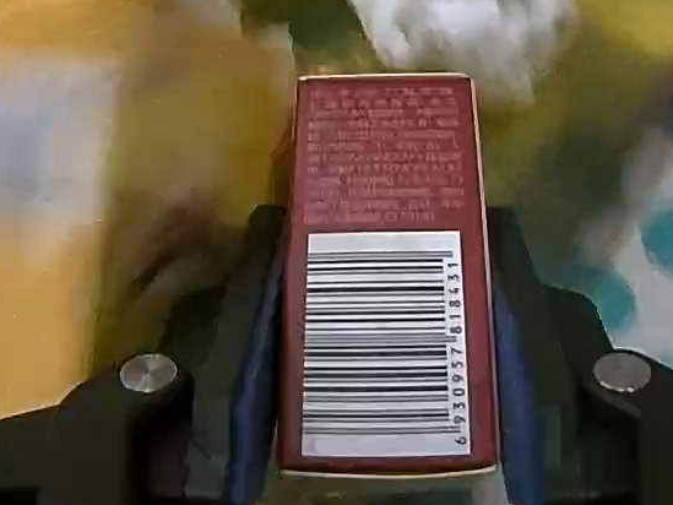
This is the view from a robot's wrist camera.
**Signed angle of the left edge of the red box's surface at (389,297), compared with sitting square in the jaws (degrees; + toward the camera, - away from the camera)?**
-1

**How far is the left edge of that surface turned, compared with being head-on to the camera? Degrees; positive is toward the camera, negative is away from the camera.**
-1

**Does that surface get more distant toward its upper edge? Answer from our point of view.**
yes

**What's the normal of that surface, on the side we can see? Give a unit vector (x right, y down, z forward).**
[-0.07, -0.38, -0.92]

